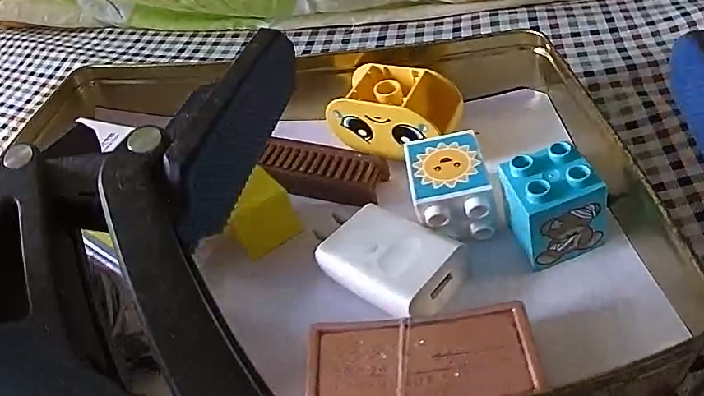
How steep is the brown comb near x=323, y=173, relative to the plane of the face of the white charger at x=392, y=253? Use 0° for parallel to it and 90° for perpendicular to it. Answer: 5°
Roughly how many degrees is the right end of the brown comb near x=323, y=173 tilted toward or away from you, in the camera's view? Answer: 26° toward me
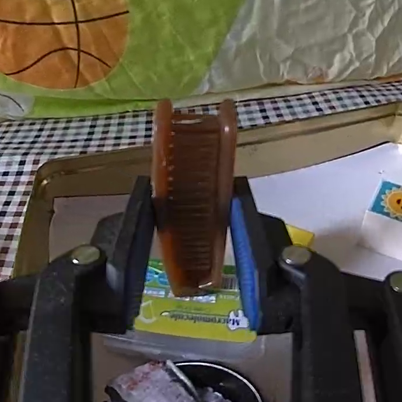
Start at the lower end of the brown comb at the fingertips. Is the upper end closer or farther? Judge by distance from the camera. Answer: Closer
